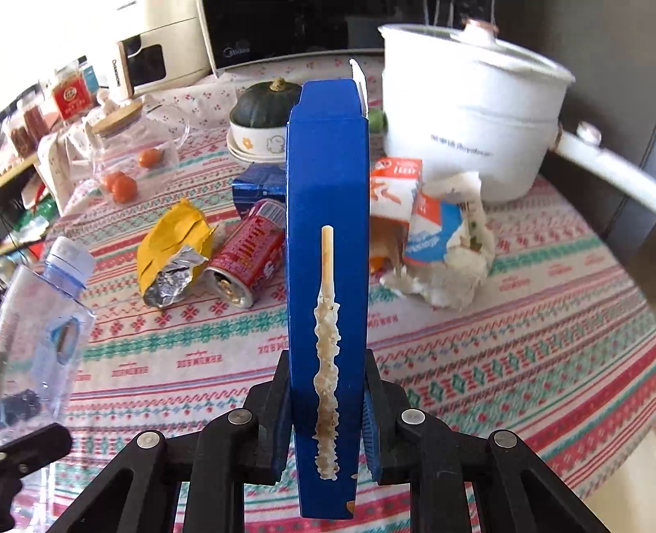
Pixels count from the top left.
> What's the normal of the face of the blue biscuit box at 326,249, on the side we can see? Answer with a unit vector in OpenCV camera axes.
(-0.04, 0.17, -0.99)
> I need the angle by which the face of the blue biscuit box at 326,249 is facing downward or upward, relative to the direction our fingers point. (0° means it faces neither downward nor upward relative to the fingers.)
Up by 4°.
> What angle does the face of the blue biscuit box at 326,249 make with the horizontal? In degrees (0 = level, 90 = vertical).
49°.
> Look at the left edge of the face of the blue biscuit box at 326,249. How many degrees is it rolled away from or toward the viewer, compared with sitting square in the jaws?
Away by 2°.
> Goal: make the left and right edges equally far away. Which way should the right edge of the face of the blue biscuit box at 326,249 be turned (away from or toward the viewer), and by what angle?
Turn it away from the viewer by 2°.
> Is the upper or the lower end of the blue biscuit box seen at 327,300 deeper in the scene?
Lower.
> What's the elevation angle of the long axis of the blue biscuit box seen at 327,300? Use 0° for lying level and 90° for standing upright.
48°.
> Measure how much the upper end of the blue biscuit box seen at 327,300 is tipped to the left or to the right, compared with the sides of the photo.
0°.
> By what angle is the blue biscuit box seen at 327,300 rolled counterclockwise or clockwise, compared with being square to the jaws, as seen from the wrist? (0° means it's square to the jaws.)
0°.
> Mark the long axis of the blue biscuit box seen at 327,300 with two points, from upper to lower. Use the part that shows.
326,78 and 328,519
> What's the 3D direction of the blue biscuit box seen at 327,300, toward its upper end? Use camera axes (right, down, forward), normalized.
(0.00, -0.99, -0.14)
